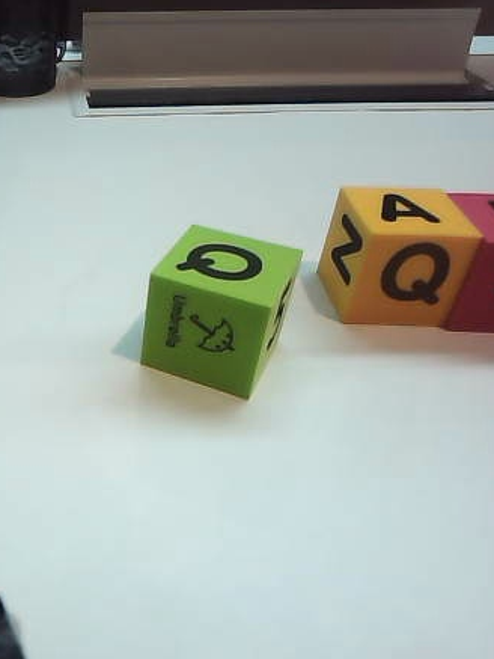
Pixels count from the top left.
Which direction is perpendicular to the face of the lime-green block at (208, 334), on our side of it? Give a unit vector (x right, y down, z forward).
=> x=-0.26, y=0.53, z=-0.80
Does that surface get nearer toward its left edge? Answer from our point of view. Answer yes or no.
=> No.
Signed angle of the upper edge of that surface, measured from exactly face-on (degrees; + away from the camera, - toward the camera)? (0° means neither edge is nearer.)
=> -34
